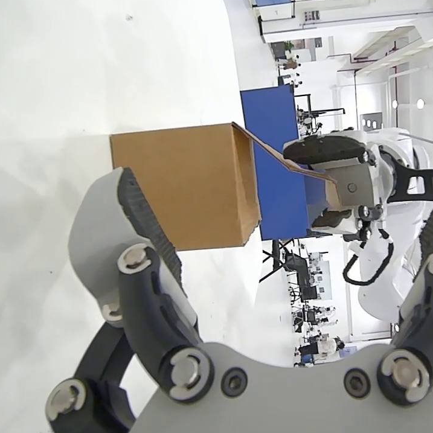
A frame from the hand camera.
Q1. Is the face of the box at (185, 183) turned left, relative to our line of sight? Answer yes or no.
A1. Yes.

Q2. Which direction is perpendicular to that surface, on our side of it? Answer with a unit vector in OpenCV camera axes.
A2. x=-0.29, y=0.14, z=-0.95

